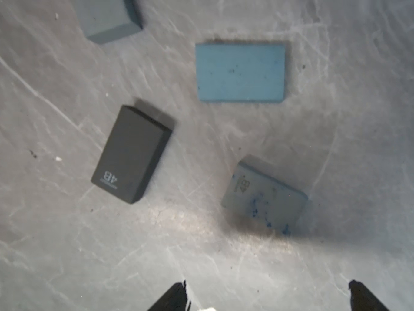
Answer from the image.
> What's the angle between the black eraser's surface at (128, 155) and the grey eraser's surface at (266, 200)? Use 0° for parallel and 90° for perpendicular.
1°
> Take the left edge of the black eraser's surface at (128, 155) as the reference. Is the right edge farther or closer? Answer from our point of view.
closer
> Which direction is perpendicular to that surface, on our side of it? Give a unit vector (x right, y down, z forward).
[-0.27, 0.09, -0.96]
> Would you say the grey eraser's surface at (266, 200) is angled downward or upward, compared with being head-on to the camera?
downward
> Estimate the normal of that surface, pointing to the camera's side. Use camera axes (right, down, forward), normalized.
[-0.27, 0.10, -0.96]
